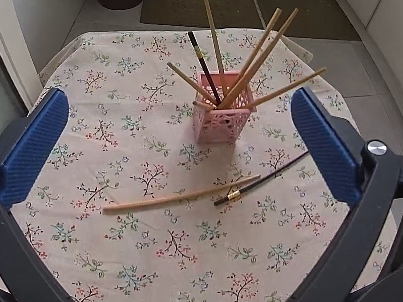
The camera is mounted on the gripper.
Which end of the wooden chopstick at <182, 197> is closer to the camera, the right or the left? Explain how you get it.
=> Ends: right <260, 175>; left <102, 208>
Axis, left to right (right, down, forward): (0.94, -0.20, 0.27)
Result: left
